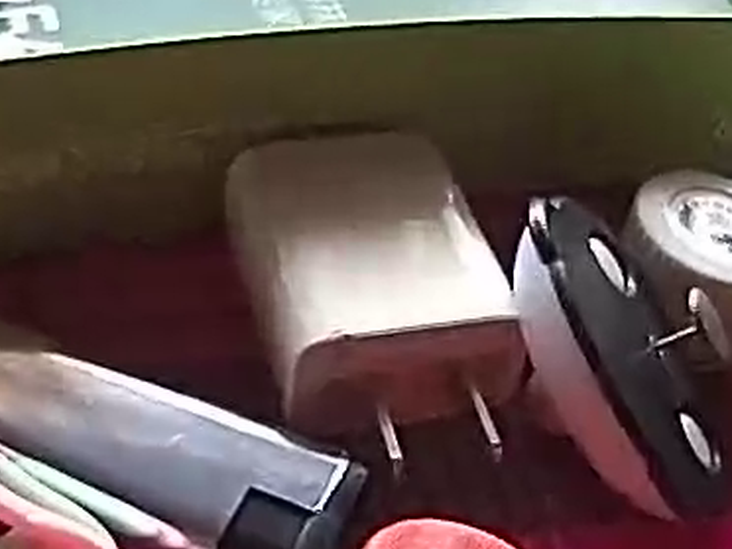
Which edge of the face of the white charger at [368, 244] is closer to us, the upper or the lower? lower
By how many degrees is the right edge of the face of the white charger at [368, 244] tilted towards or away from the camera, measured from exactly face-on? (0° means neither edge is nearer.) 9 degrees away
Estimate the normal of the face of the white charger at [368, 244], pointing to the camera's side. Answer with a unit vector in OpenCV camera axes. [0.10, -0.73, -0.68]
